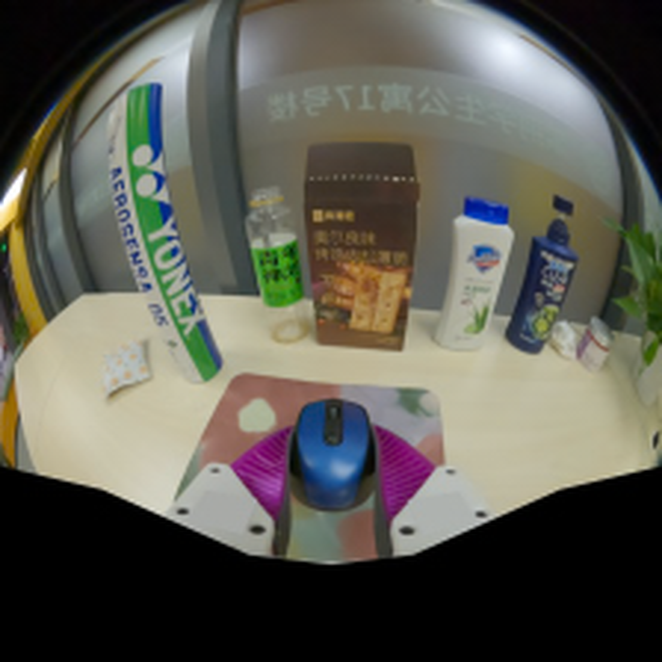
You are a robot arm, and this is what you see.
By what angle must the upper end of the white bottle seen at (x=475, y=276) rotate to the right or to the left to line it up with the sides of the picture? Turn it left by 13°
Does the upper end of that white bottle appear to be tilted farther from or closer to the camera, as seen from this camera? Closer
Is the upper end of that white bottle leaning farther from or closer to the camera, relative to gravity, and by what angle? Farther by 2°
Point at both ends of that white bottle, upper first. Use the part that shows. (x=488, y=200) and (x=454, y=350)
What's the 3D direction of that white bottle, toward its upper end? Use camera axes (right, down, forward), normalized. (-0.03, -0.80, -0.60)
